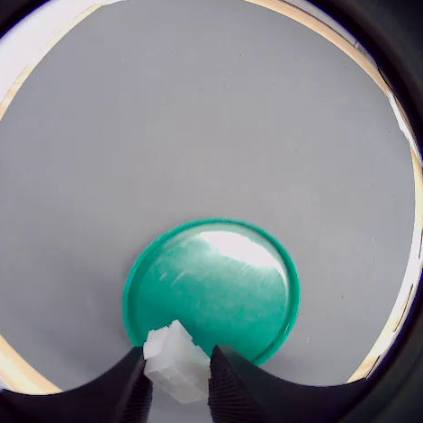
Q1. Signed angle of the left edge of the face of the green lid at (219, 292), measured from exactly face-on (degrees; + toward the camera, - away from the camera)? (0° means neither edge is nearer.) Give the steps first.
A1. Normal (right, down, forward): x=0.03, y=-0.10, z=-0.99
Result: 4

